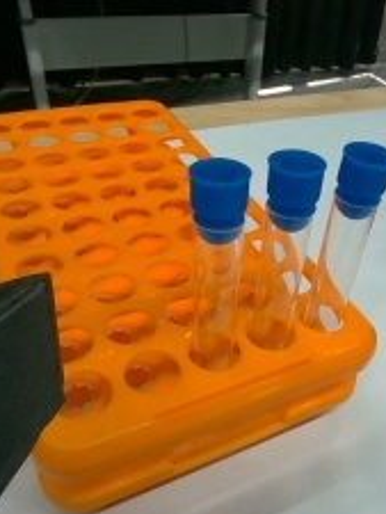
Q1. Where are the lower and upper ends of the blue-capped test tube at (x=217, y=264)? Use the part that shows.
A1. (x=213, y=368) and (x=222, y=159)

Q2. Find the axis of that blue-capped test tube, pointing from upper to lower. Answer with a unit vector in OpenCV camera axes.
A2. x=0.00, y=0.76, z=0.65

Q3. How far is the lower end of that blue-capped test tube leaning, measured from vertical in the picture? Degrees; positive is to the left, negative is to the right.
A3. 3

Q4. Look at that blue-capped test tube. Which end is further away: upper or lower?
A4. Lower

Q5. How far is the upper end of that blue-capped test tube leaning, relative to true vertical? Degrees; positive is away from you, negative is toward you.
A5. -2

